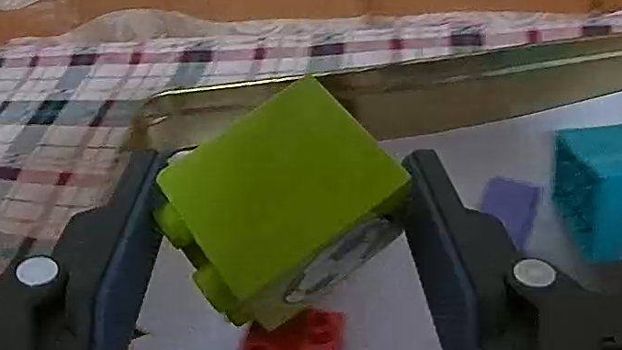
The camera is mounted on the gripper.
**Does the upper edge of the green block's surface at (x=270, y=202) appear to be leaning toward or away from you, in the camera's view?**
away

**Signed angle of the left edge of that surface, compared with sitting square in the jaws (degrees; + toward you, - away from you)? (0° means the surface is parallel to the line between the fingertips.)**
-7

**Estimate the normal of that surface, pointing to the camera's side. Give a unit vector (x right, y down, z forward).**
[-0.08, -0.38, -0.92]

